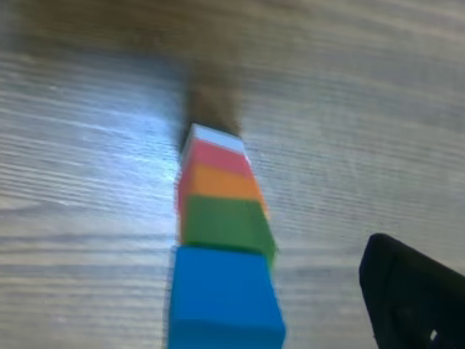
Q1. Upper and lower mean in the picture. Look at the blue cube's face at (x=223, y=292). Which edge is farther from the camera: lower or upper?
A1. the upper edge

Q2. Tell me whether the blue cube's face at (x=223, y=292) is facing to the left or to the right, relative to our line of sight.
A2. right

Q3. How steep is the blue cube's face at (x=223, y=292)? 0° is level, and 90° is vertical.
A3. 84°

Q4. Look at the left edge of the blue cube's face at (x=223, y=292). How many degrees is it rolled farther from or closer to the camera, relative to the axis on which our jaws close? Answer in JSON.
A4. {"direction": "closer", "degrees": 3}

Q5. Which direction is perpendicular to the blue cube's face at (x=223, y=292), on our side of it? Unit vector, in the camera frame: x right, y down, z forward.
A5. x=0.14, y=-0.86, z=-0.49

